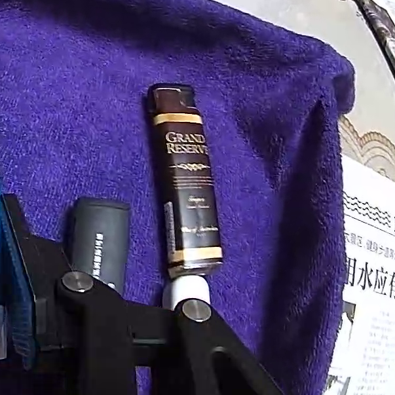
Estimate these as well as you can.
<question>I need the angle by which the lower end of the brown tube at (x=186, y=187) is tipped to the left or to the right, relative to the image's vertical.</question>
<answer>right by 8 deg</answer>
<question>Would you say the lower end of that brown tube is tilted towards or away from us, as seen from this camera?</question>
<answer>towards</answer>
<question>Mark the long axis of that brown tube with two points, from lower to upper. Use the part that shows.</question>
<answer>(x=196, y=293) and (x=165, y=81)</answer>
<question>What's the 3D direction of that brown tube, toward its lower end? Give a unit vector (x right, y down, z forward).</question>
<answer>x=0.18, y=0.94, z=-0.29</answer>
